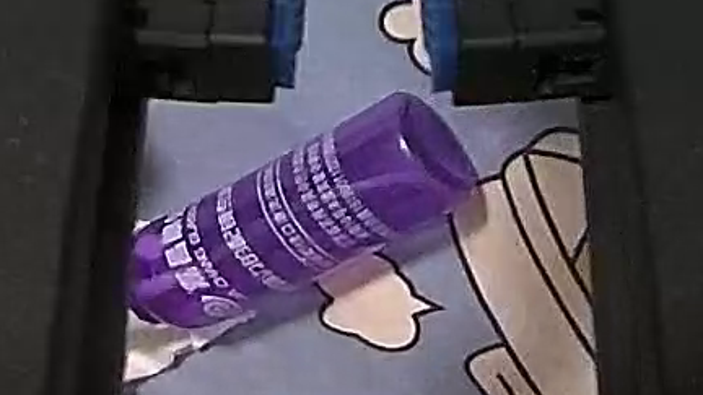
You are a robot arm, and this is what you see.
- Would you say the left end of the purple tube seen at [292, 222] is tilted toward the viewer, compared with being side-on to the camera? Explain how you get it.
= Ends: left [124, 296]; right [453, 133]
Axis, right to left (right, down, forward): [-0.79, 0.48, 0.38]
Result: No
